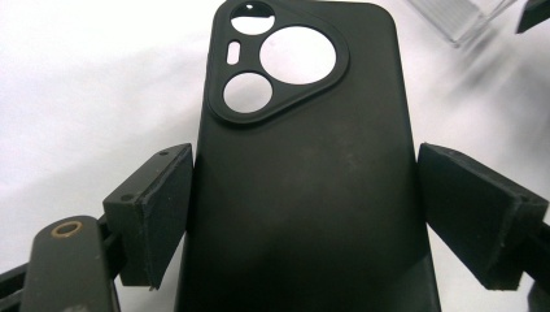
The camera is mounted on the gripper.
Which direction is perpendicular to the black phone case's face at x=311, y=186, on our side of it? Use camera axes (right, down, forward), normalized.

[-0.03, -0.32, -0.95]

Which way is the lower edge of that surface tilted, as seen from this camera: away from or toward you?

Toward me.

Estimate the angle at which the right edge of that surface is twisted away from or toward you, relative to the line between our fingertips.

2 degrees toward me.

